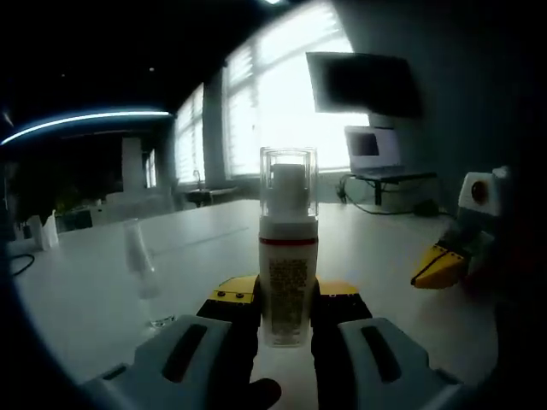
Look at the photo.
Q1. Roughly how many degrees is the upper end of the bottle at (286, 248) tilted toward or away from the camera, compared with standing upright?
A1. 5° away from the camera

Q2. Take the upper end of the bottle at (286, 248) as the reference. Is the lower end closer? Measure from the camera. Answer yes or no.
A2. no

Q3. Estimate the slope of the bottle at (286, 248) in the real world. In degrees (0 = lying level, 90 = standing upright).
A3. 83°

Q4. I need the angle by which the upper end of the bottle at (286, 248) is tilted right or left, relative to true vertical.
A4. 6° right

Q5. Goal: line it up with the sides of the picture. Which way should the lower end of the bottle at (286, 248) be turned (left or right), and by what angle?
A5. turn it 1° right

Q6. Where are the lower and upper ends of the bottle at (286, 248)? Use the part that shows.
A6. (283, 347) and (288, 147)

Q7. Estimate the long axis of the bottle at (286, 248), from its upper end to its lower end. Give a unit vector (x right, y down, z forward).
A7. [-0.01, 1.00, 0.07]

